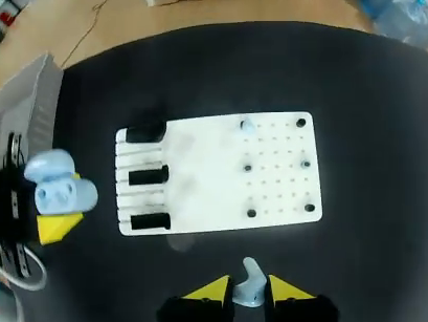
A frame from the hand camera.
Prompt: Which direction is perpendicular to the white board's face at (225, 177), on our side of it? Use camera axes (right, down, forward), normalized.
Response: (-0.12, -0.16, -0.98)

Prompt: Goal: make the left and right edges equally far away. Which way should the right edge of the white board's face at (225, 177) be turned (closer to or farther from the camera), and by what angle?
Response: Turn it farther from the camera by 4°

